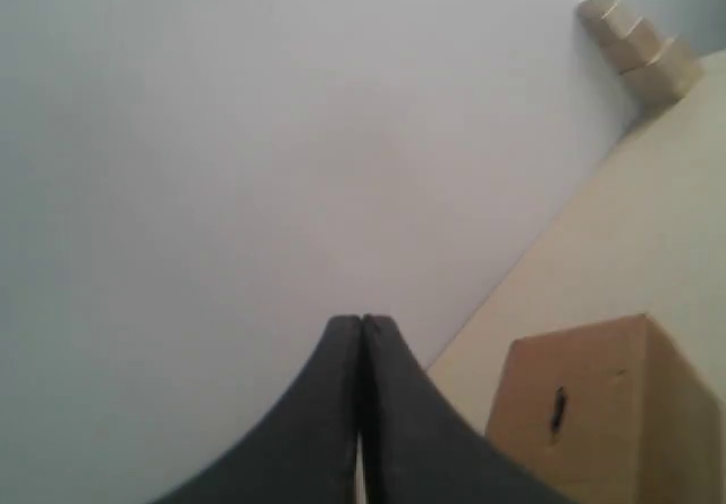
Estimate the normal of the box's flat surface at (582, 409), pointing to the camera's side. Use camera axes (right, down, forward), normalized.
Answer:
x=-0.65, y=-0.72, z=-0.25
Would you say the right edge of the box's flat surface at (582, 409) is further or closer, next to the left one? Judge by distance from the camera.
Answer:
closer
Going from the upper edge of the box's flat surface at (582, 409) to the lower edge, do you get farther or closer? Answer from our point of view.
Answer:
closer
